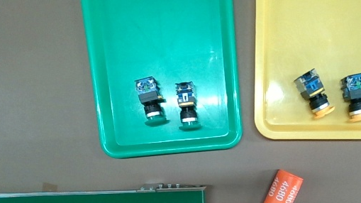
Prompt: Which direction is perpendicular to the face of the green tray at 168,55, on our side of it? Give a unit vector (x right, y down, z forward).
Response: x=-0.14, y=-0.11, z=-0.98

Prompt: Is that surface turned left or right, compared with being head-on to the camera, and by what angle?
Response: 10° left

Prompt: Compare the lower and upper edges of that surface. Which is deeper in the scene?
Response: upper

